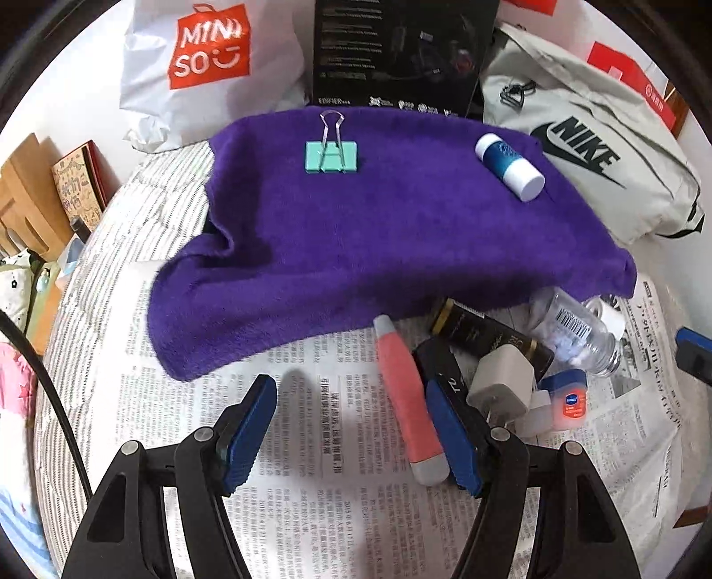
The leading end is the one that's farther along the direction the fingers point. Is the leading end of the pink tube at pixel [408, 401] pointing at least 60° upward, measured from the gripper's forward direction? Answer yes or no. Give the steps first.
Ends: upper [378, 316]; lower [436, 485]
Axis, lower to upper (right, down, forward): [-0.28, -0.82, 0.50]
Fingers: [-0.03, -0.19, 0.98]
Result: No.
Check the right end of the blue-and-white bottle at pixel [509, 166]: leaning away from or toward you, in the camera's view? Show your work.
Ends: right [537, 195]; left [478, 139]
Axis, left to right (right, down, forward): [0.37, 0.81, -0.46]
Result: Toward.
